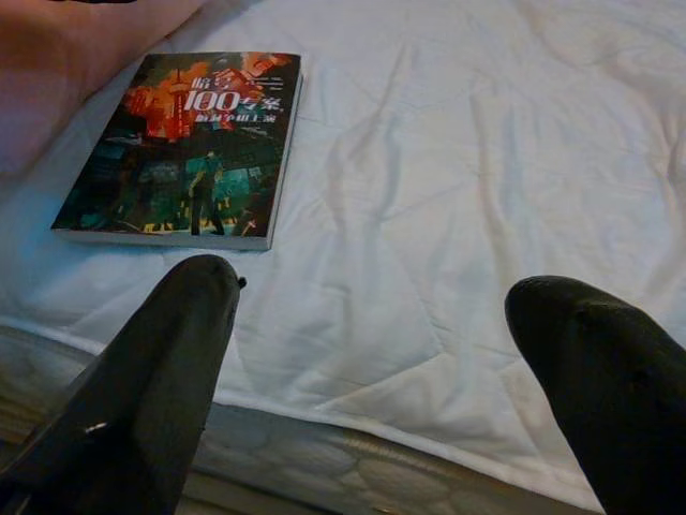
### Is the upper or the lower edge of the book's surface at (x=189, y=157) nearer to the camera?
lower

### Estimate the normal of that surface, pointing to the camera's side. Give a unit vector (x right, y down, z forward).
(-0.02, -0.54, -0.84)

